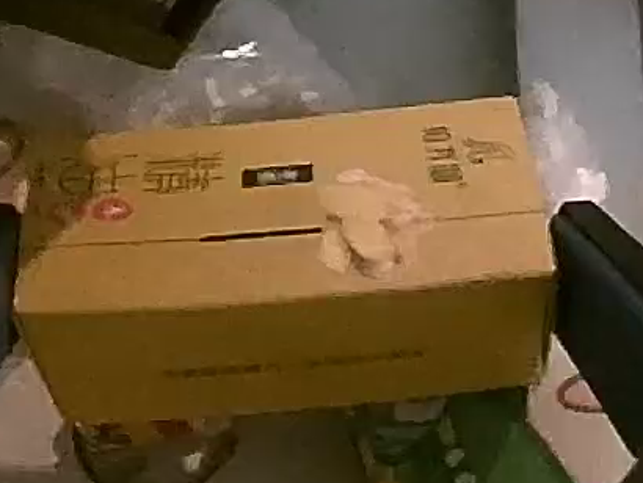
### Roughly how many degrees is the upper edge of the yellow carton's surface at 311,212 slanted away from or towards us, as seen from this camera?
39 deg away

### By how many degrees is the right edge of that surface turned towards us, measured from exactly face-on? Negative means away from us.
5

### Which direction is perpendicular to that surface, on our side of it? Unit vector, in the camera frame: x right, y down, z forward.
x=-0.06, y=-0.60, z=-0.80

